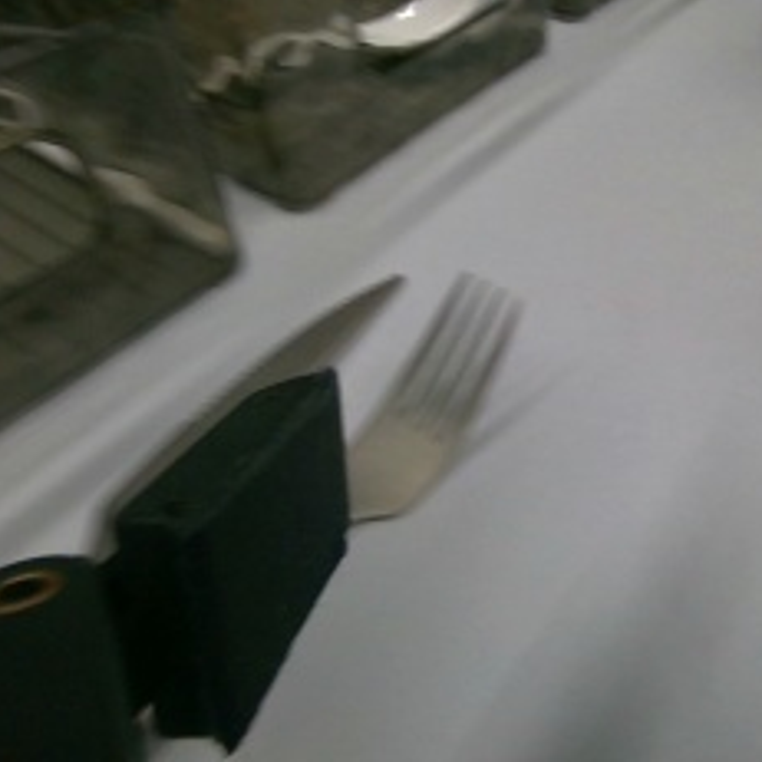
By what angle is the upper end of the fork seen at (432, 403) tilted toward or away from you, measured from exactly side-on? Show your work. Ends: upper (499, 287); lower (362, 523)
Axis, lower to upper (right, down, forward): [0.46, -0.72, 0.52]
Result: 33° away
